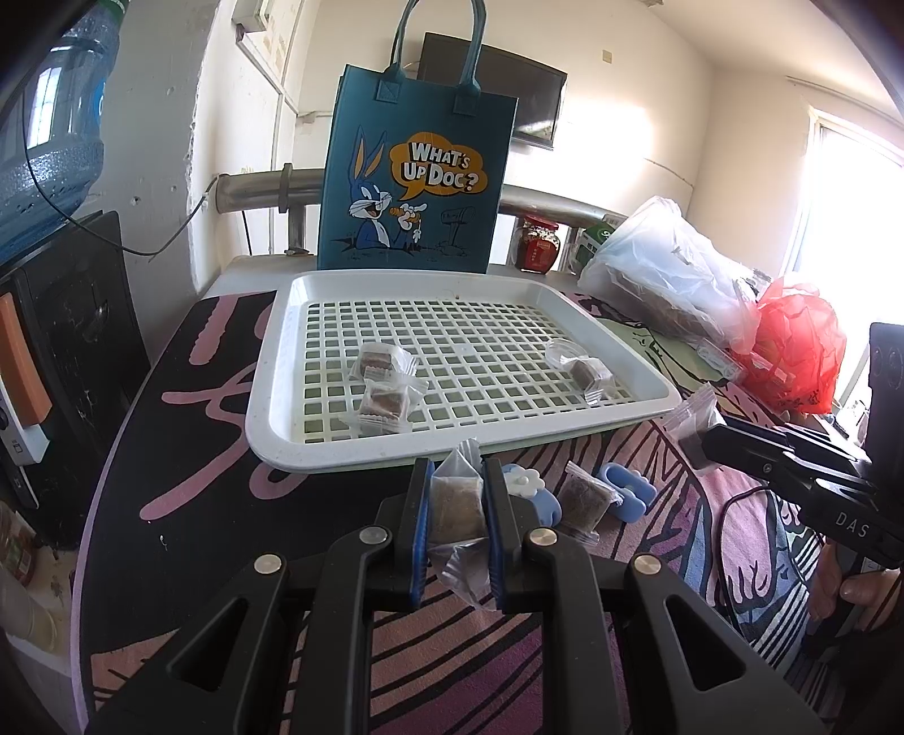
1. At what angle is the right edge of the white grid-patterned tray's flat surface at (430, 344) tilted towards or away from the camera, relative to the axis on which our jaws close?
9 degrees away
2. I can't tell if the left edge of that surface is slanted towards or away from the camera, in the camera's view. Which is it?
Towards
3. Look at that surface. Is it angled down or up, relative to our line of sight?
Up
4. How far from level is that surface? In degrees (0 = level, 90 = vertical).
0 degrees
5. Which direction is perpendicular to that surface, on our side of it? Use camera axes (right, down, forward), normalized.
x=0.16, y=-0.83, z=-0.54
